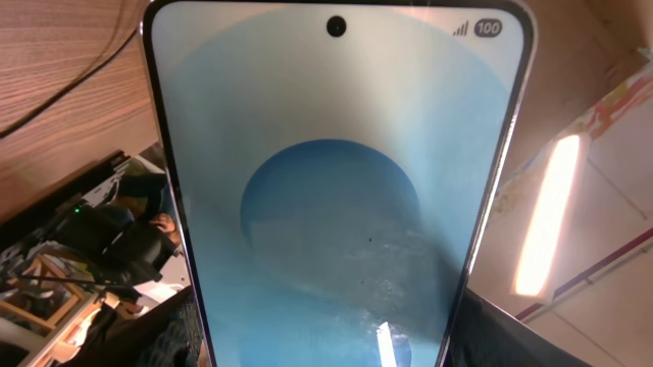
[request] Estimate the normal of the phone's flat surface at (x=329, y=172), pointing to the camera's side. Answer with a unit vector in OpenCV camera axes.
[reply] x=-0.03, y=0.40, z=-0.91
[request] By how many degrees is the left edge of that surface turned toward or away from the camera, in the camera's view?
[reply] away by 1°
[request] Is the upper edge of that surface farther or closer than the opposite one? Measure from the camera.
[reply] closer
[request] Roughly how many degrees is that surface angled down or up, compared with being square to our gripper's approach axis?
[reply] up by 2°
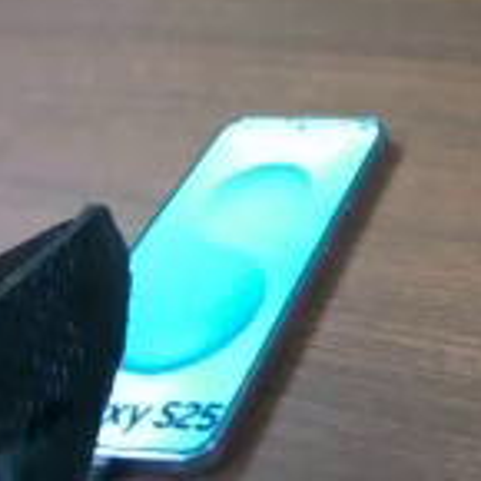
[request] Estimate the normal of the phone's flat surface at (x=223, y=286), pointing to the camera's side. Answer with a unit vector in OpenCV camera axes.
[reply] x=-0.30, y=-0.74, z=-0.60
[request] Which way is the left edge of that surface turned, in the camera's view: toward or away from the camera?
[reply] away
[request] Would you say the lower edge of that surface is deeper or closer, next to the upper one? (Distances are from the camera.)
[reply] closer
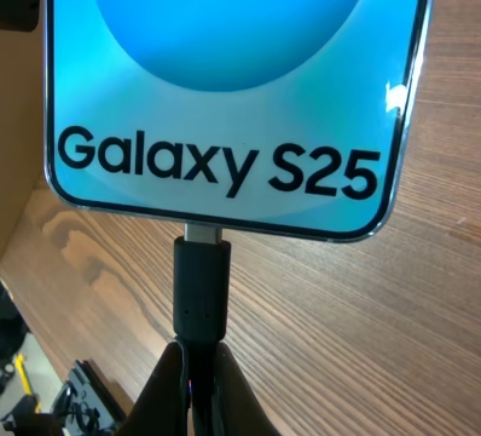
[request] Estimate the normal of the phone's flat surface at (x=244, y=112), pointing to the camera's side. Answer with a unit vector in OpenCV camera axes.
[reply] x=-0.08, y=0.20, z=-0.98
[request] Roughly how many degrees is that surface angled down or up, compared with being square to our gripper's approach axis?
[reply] up by 13°
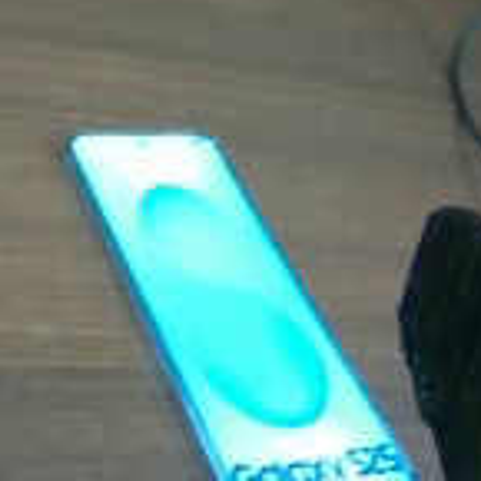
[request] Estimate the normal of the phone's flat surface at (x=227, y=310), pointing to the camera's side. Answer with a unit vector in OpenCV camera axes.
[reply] x=0.45, y=-0.60, z=-0.66
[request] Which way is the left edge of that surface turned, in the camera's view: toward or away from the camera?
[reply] toward
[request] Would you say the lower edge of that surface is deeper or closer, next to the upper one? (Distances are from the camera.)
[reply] closer
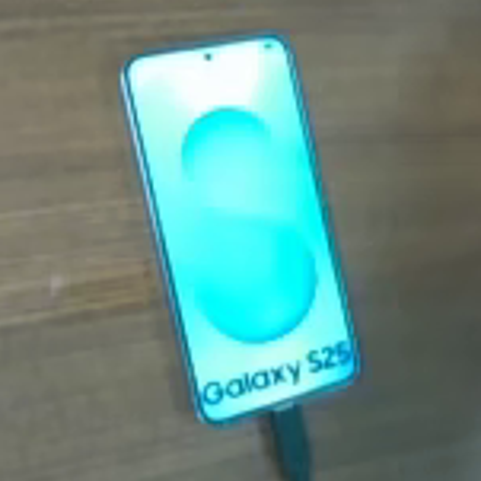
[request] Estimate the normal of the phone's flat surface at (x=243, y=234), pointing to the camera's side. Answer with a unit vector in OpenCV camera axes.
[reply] x=0.30, y=-0.03, z=-0.95
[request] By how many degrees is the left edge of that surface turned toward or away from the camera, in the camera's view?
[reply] toward by 18°
